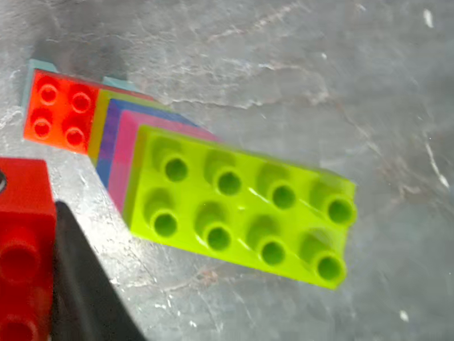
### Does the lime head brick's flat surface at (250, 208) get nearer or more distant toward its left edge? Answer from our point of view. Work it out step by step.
Normal (right, down, forward): (0.46, 0.26, -0.85)
Result: nearer

